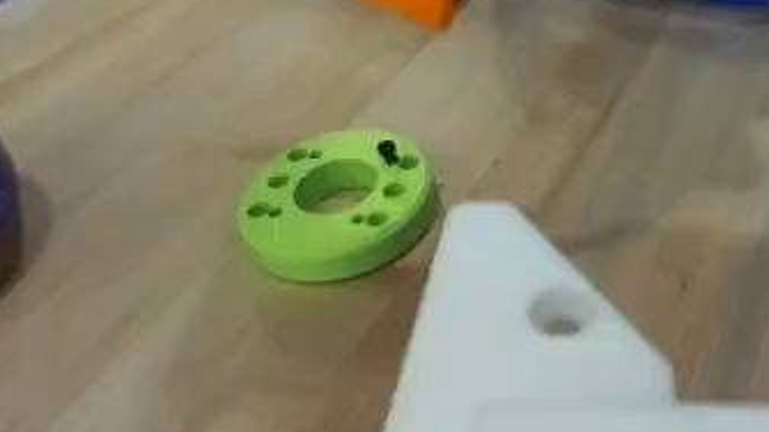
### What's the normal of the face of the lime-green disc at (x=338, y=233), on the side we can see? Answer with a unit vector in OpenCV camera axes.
(-0.23, -0.70, -0.67)

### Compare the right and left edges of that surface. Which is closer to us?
right

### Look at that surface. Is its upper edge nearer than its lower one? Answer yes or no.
no

